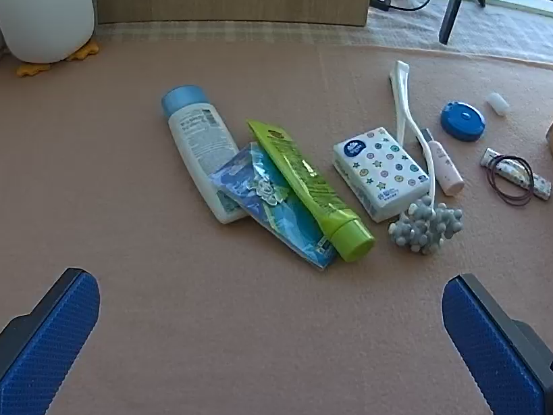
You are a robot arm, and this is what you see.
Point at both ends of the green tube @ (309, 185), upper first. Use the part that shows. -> (255, 115) and (363, 256)
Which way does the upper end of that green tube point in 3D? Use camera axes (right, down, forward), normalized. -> [-0.48, -0.71, 0.52]
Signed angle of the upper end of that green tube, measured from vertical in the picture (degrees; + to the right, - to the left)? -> -38
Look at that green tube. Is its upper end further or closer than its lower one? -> further
